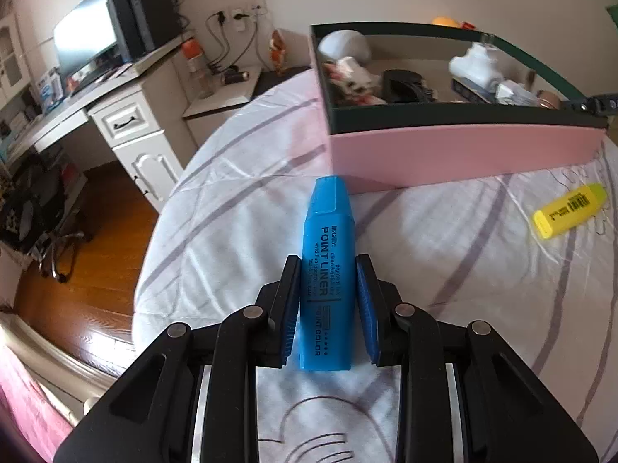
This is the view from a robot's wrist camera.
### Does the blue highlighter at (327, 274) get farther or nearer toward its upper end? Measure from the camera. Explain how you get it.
Ends: upper (329, 175); lower (325, 371)
Axis, lower to upper (right, down, forward): x=0.05, y=-0.91, z=0.41
Result: farther

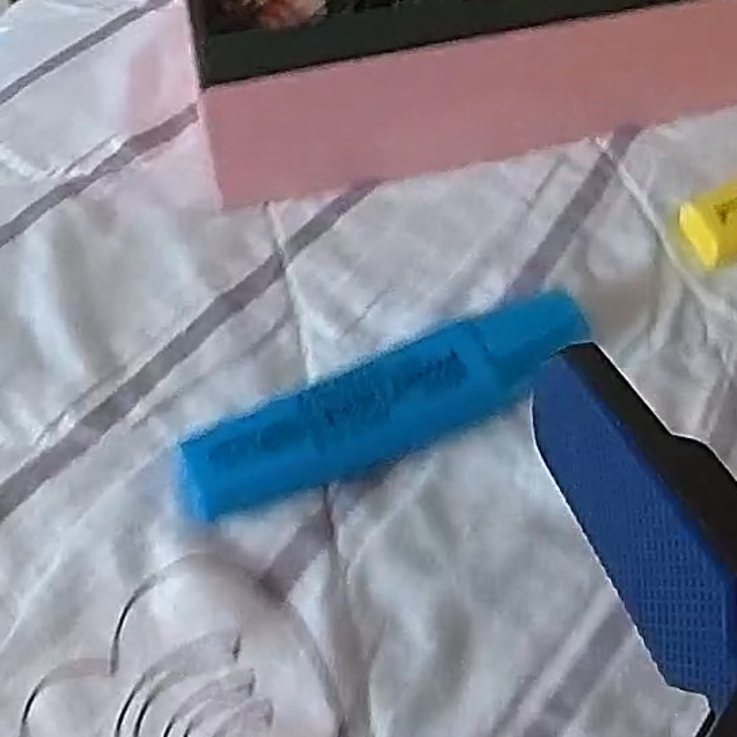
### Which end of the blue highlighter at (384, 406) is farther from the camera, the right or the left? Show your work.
Ends: right (579, 307); left (180, 490)
Axis, left to right (right, down, forward): x=0.89, y=-0.39, z=0.23
Result: right

